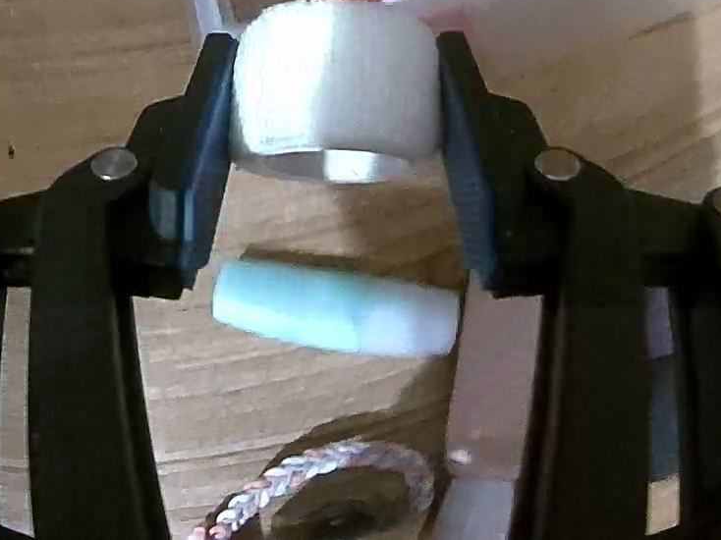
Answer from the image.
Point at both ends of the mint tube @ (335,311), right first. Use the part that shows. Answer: (459,328) and (213,284)
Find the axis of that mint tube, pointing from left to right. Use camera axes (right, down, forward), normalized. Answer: [0.98, 0.18, 0.07]
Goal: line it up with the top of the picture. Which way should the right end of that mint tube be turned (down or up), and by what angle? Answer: turn it up by 10°
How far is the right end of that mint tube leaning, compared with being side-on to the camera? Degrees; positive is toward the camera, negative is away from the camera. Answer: -3
